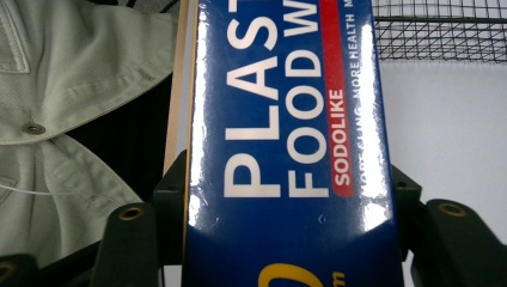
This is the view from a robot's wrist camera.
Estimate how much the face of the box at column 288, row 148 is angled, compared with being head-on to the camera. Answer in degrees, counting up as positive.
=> 12
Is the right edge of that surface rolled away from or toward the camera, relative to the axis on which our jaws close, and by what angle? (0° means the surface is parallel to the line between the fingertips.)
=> toward the camera by 4 degrees
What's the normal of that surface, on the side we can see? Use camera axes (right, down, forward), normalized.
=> x=-0.05, y=-0.22, z=-0.97
